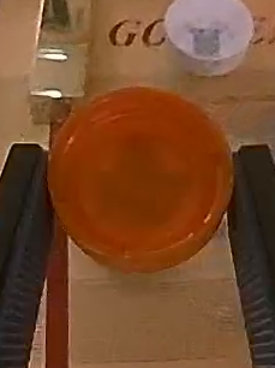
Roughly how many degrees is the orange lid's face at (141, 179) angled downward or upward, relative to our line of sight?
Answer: 15° upward
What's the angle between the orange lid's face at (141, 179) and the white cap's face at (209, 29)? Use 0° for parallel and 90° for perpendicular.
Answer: 11°
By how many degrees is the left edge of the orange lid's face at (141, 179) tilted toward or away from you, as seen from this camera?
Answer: 4° toward me
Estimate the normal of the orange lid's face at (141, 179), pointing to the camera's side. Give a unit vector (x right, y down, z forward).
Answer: (0.06, -0.25, -0.97)
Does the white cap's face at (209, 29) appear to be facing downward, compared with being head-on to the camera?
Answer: no
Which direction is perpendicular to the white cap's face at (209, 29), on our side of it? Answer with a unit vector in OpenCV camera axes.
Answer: (0.00, -0.42, -0.91)
